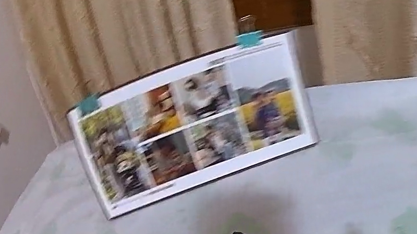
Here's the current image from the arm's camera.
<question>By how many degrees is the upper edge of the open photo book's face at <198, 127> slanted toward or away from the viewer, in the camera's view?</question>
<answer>10 degrees toward the viewer.</answer>
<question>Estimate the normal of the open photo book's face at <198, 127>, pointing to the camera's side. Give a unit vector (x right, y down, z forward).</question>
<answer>(-0.05, 0.14, -0.99)</answer>
